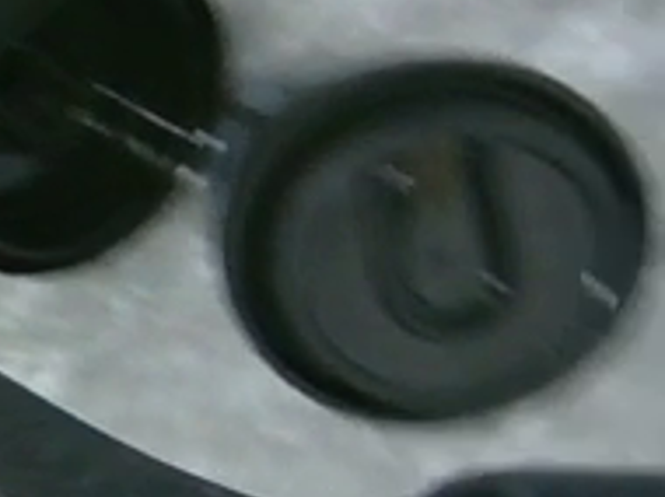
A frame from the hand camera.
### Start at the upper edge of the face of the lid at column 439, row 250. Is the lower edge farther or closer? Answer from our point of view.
Farther

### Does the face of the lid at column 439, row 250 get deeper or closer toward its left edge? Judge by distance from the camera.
Closer

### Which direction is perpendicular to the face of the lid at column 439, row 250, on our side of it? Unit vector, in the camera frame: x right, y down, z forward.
[0.22, 0.26, -0.94]

